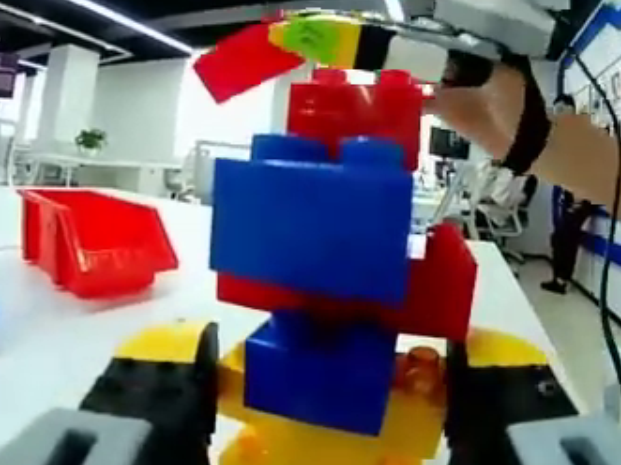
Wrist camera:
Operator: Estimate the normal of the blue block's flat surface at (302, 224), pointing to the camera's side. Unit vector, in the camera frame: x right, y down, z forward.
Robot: x=-0.33, y=0.14, z=-0.93
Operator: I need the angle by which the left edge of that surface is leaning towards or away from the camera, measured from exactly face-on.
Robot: 20 degrees away
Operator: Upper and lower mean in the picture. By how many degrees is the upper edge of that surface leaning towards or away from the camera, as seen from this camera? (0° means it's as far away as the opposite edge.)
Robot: 7 degrees towards
